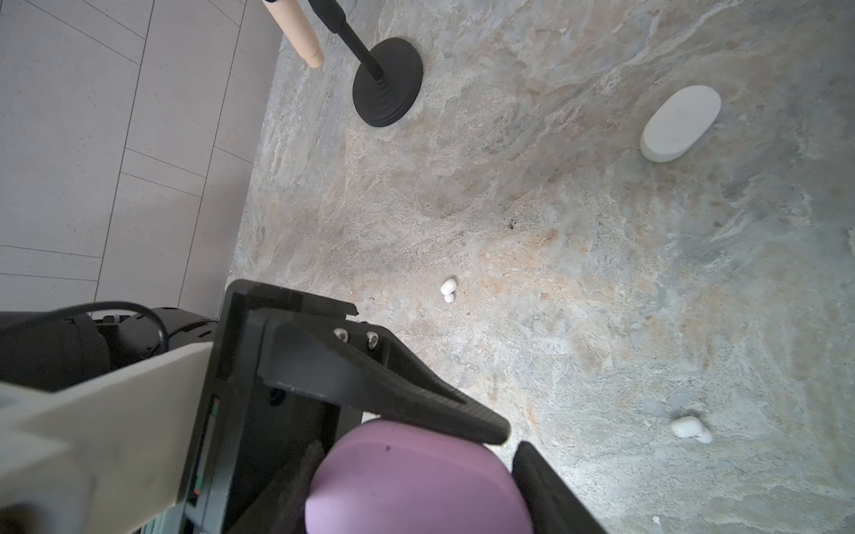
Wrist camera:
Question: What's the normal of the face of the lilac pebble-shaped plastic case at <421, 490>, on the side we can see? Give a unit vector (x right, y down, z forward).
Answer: x=-0.07, y=-0.30, z=-0.95

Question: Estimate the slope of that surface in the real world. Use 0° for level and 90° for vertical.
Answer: 24°

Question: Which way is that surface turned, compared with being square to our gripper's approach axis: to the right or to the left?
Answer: to the left

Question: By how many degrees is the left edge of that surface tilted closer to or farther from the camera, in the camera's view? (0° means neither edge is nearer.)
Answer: 5° farther from the camera

